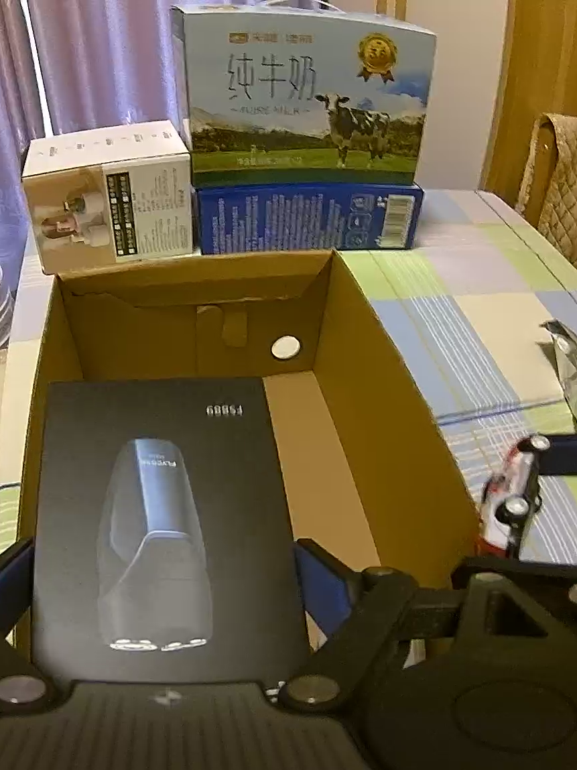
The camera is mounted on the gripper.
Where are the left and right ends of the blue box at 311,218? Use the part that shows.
198,222 and 424,220
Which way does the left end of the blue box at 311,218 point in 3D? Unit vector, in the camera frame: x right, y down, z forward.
(-0.96, 0.09, -0.26)
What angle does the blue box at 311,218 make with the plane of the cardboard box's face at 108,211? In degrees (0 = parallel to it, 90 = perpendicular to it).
4 deg
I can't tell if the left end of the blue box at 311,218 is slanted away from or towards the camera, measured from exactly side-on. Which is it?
Towards
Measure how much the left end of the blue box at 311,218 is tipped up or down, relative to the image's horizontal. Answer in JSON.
{"direction": "none", "degrees": 0}
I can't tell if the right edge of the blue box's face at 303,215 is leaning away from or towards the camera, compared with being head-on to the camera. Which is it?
Away
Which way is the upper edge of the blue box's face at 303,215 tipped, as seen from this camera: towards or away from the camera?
Towards
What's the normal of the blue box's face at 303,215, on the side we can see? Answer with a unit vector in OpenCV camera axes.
(0.24, 0.71, -0.66)
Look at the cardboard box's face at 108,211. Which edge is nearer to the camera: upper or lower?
The upper edge
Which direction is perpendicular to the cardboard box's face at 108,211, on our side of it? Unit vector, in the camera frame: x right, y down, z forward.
(0.30, 0.71, -0.63)
